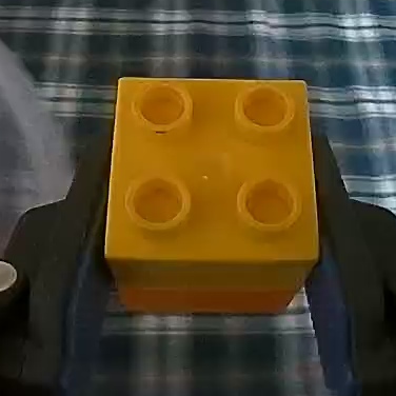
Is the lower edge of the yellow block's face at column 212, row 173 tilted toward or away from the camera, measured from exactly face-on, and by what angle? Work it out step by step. Normal (right, down, forward): x=0.00, y=-0.33, z=-0.94
Result: toward by 22°
